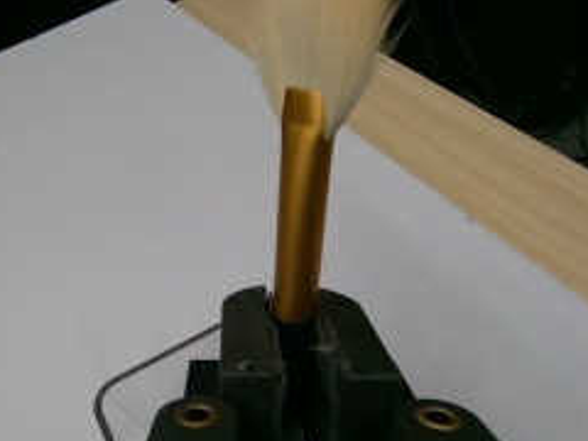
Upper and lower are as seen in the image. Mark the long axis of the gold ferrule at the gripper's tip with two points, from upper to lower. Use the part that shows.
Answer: (310, 89) and (295, 322)
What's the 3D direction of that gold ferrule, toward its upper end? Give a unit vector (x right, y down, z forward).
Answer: (0.05, -0.95, -0.30)
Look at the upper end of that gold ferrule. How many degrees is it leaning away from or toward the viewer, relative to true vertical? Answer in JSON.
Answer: {"direction": "away", "degrees": 29}
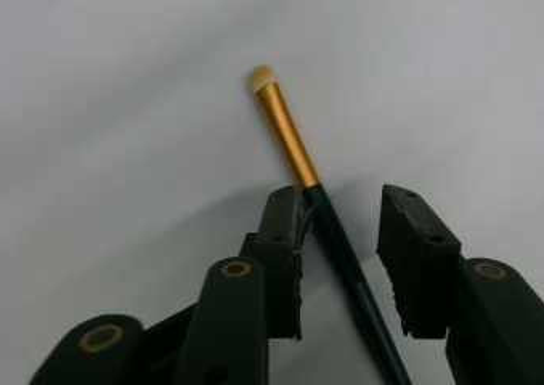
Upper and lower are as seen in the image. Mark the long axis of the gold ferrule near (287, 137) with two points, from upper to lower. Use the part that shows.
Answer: (264, 86) and (309, 187)
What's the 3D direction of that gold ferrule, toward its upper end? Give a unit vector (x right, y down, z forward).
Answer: (-0.40, -0.91, 0.04)
